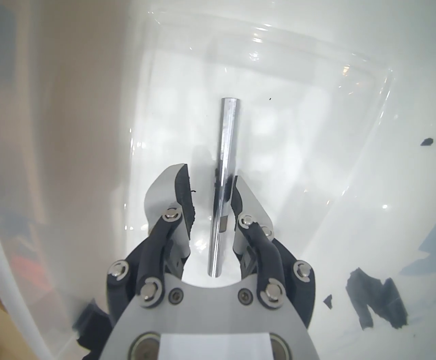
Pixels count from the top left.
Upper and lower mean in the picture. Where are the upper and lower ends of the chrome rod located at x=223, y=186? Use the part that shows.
x=232, y=97 and x=213, y=277
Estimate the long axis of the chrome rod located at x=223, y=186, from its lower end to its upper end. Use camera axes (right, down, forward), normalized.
(0.09, -0.97, -0.23)
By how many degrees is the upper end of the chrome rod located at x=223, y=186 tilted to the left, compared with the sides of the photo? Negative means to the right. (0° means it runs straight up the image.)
-6
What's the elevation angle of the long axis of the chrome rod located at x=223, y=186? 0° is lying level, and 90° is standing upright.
5 degrees
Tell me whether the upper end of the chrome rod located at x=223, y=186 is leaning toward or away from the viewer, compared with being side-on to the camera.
Toward
